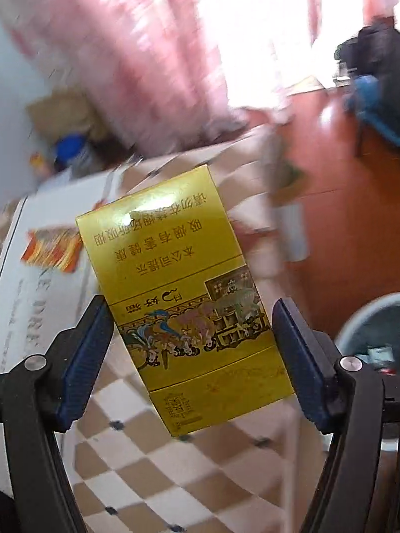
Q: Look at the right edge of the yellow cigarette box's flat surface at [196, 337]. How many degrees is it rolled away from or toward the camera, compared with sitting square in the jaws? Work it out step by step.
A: Normal (right, down, forward): [0.04, 0.03, -1.00]
Line between the fingertips: [1.00, 0.00, 0.03]
Result: away from the camera by 1 degree
